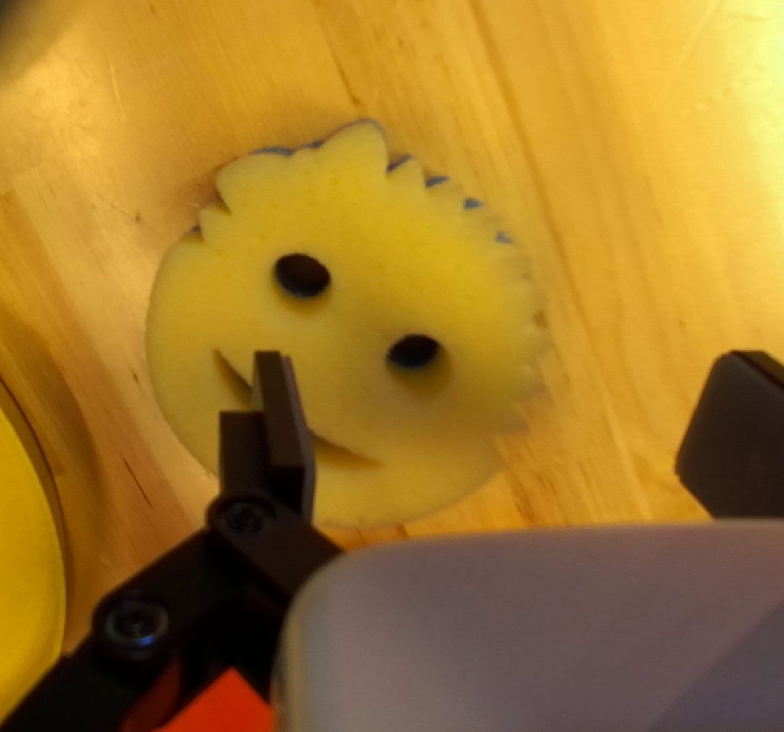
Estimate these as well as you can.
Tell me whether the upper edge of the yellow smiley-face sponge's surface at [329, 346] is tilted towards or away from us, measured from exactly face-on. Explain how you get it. Normal (right, down, forward): (-0.01, 0.36, -0.93)
Result: towards us
